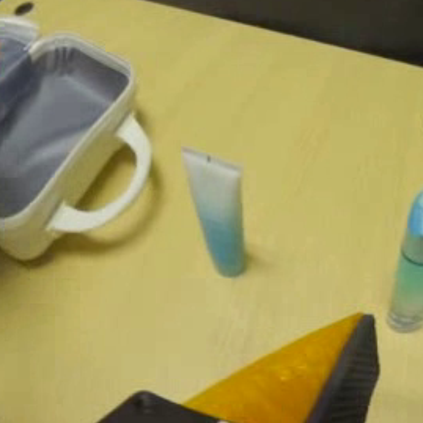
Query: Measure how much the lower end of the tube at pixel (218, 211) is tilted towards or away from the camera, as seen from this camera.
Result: 44° away from the camera.
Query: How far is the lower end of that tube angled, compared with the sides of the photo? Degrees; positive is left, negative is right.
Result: -13
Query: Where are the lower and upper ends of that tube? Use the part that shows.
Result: (234, 276) and (205, 145)
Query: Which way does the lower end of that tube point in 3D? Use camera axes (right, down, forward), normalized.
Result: [0.14, 0.72, 0.68]
